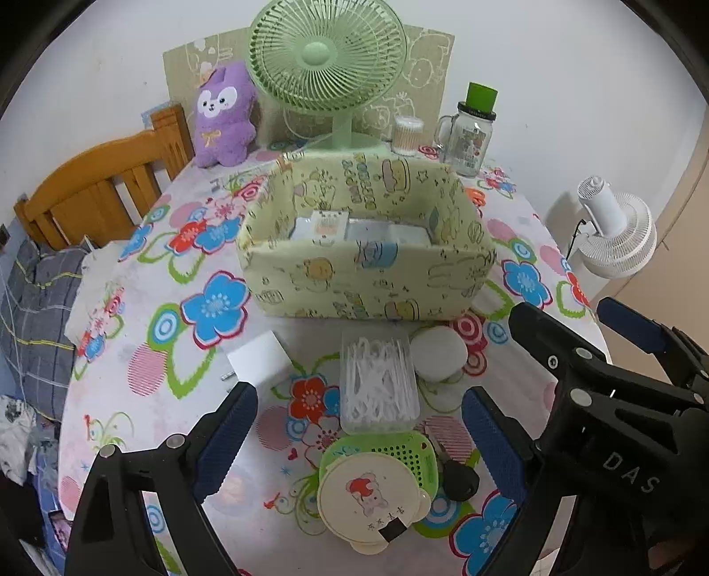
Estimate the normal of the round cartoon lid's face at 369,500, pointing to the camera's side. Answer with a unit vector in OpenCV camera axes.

(0.06, -0.64, -0.77)

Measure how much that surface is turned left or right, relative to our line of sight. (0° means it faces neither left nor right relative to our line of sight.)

Right by 7°.

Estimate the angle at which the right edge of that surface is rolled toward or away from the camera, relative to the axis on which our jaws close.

Away by 3°.

